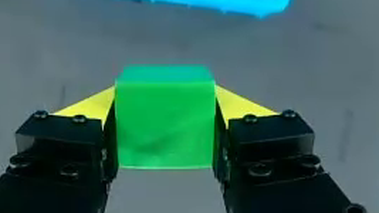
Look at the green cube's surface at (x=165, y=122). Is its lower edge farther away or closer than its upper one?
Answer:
farther away
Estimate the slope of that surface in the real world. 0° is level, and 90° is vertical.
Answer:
7 degrees
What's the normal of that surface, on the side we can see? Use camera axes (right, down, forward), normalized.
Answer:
[0.09, 0.23, -0.97]
